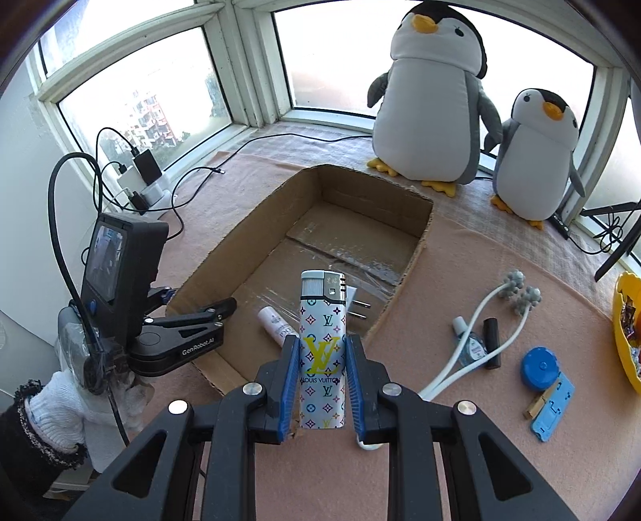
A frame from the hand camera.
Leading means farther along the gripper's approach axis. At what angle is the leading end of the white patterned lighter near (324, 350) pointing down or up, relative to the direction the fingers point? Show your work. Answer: Ends: upper (326, 269); lower (321, 429)
Axis, lower to upper (right, down, forward): (0.03, -0.95, 0.30)
Fingers: (0.00, -0.18, 0.98)
Result: up by 62 degrees
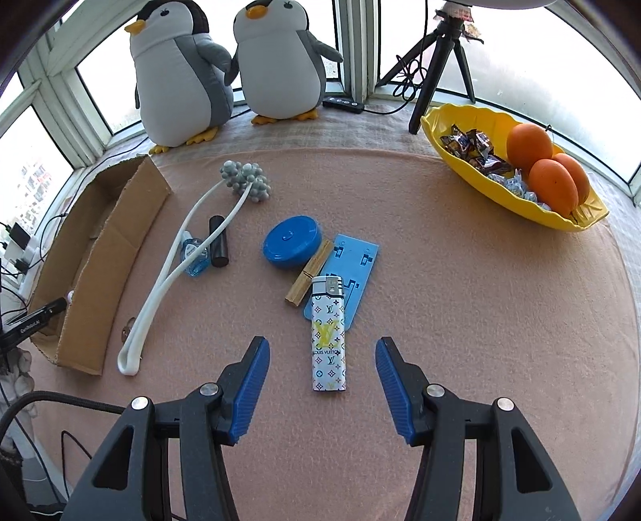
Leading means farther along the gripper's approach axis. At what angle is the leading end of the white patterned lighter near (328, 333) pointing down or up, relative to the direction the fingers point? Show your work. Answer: Ends: upper (326, 275); lower (329, 390)
Axis, lower to upper (right, down, forward): (-0.02, -0.91, 0.41)
Fingers: (0.00, -0.18, 0.98)
Result: up by 55 degrees
